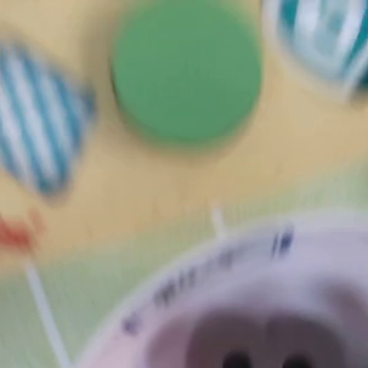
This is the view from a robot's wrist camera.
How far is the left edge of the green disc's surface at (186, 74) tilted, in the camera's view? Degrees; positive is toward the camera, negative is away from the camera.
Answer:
2
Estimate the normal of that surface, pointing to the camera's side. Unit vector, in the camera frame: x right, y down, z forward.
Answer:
(0.02, 0.03, -1.00)
